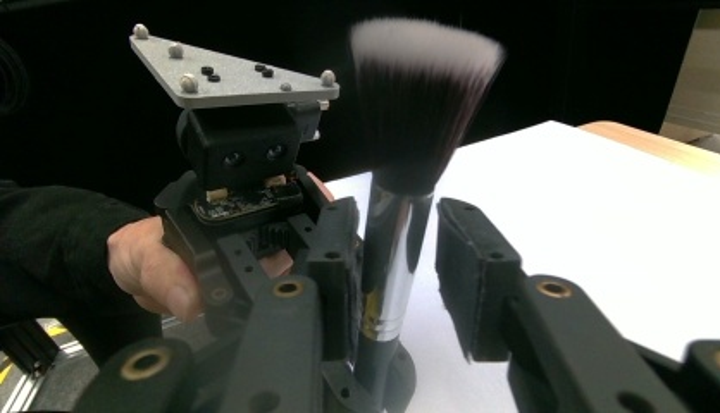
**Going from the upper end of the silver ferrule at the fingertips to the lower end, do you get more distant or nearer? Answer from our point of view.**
more distant

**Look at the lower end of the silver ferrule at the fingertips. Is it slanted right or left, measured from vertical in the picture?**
left

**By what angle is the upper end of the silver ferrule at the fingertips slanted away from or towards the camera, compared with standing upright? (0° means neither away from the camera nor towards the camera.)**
5° away

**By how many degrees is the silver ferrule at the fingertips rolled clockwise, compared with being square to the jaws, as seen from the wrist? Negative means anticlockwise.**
6

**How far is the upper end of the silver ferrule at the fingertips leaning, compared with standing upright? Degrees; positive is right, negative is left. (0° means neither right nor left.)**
16

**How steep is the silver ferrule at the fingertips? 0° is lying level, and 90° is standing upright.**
73°

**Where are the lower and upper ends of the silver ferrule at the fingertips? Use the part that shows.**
column 375, row 340 and column 402, row 187

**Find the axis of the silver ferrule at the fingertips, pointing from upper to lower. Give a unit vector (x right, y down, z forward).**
(-0.11, 0.90, 0.43)

